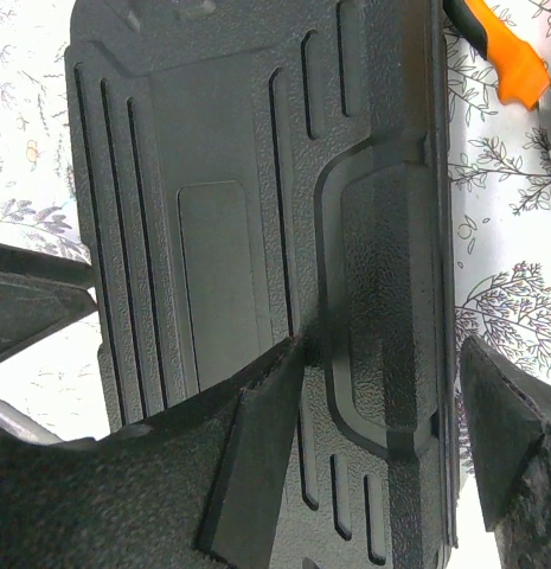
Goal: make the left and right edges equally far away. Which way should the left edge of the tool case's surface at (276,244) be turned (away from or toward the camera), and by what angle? Turn it toward the camera by 37°
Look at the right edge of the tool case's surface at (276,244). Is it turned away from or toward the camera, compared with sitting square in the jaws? Toward
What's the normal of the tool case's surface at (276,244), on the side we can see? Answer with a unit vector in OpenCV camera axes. [-0.61, 0.15, -0.78]
